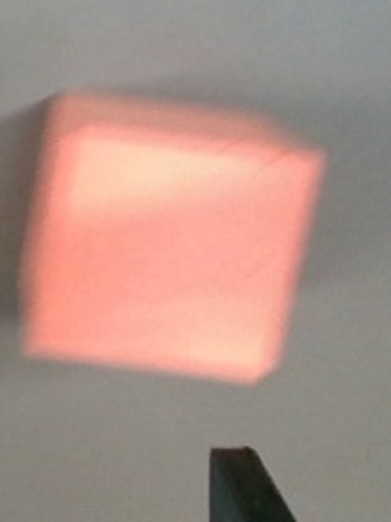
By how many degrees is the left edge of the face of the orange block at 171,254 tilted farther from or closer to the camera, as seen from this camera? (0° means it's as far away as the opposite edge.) 9° closer.
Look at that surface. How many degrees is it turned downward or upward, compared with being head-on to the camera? 20° down.
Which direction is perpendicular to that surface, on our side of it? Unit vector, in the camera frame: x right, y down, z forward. (0.17, 0.34, -0.92)
